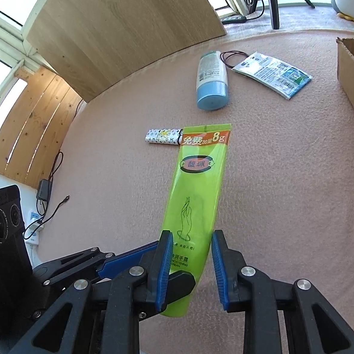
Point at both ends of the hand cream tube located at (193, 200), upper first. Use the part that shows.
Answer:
(203, 120) and (183, 281)
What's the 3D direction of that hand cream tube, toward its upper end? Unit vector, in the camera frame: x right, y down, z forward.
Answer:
[0.15, -0.96, 0.26]
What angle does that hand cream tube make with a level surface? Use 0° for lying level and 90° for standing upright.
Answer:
4 degrees
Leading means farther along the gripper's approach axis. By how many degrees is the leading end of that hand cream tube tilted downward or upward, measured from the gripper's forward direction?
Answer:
up by 63 degrees
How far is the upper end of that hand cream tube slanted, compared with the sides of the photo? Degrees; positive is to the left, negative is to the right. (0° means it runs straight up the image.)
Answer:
-7
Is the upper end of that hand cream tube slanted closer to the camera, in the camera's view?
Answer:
no
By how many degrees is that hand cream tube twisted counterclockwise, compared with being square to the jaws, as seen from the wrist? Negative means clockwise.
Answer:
-8
